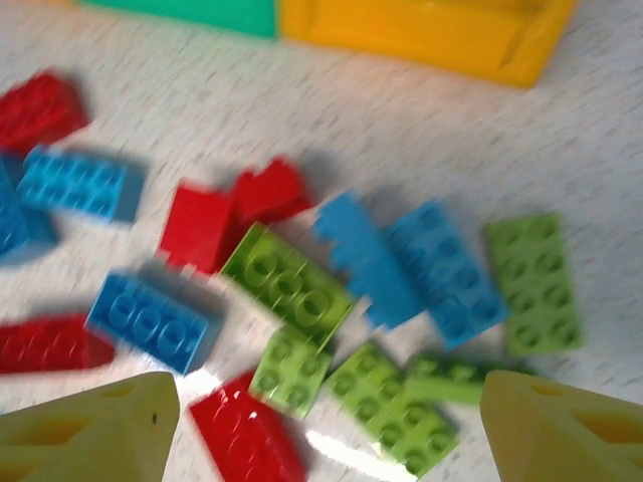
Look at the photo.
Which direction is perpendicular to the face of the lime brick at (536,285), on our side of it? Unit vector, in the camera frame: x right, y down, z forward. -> (-0.20, -0.09, -0.98)
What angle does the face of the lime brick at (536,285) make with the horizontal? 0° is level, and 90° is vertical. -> 1°
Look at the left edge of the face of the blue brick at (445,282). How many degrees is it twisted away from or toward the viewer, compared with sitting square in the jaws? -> 6° away
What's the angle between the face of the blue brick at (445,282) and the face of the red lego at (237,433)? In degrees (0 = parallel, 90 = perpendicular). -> 3°
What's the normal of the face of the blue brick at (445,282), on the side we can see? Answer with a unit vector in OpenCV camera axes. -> (-0.13, -0.10, -0.99)
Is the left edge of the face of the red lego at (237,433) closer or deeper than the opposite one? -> deeper
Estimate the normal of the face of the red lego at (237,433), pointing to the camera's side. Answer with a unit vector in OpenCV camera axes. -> (-0.13, -0.15, -0.98)
